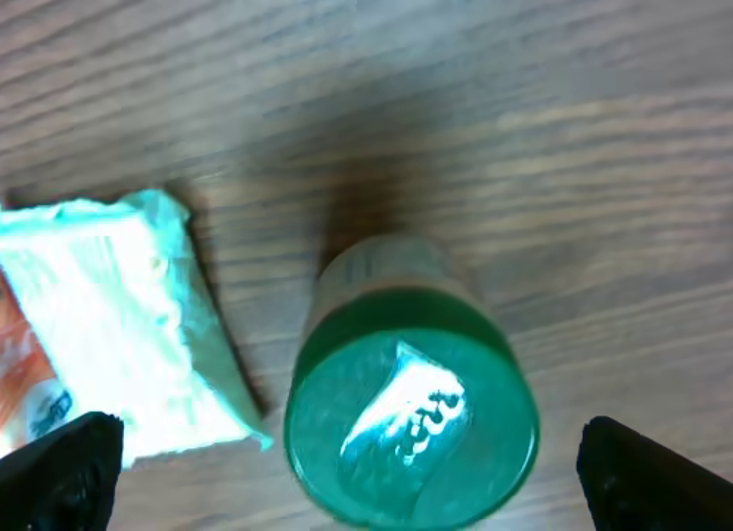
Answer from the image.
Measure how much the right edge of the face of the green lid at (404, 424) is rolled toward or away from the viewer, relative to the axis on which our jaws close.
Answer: Toward the viewer by 3 degrees.
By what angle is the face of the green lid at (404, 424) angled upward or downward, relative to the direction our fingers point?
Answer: Upward by 10 degrees.
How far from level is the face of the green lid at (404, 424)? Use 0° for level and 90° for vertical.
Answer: 5 degrees.
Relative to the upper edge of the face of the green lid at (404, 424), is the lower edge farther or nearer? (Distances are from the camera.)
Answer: Farther.
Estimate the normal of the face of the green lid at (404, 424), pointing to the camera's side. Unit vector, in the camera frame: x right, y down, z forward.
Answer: [-0.03, 0.26, -0.97]
